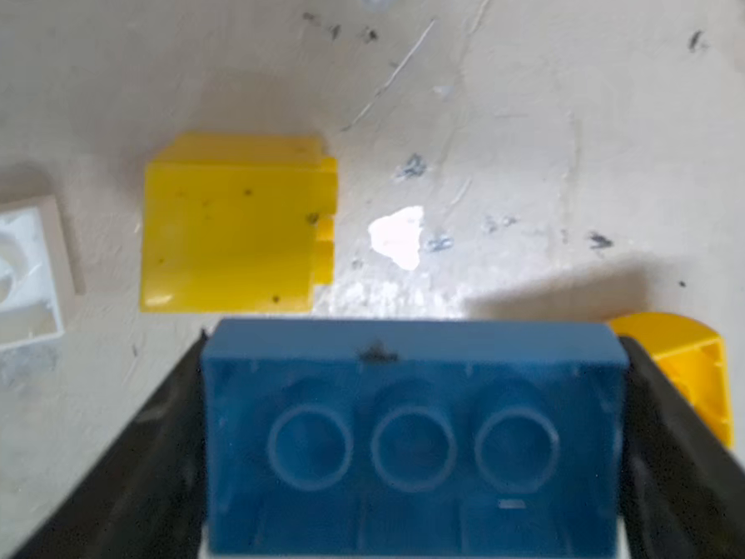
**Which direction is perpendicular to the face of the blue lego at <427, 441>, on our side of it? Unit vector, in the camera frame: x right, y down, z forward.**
x=-0.01, y=0.38, z=-0.93

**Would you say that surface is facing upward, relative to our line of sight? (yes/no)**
no

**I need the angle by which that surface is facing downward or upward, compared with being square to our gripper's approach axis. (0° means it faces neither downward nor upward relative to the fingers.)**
up by 26°

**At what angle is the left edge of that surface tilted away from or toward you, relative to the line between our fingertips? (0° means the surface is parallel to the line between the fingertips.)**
toward by 2°

